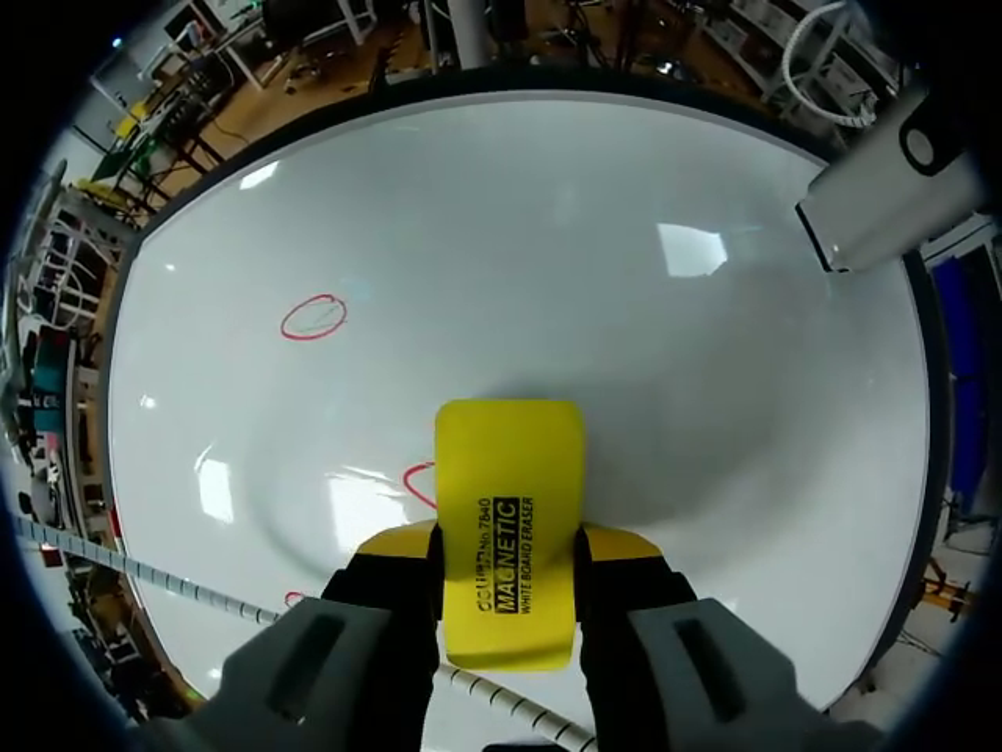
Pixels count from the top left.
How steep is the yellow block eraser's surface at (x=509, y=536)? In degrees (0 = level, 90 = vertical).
4 degrees

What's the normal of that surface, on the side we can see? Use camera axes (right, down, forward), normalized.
[-0.01, -0.16, -0.99]

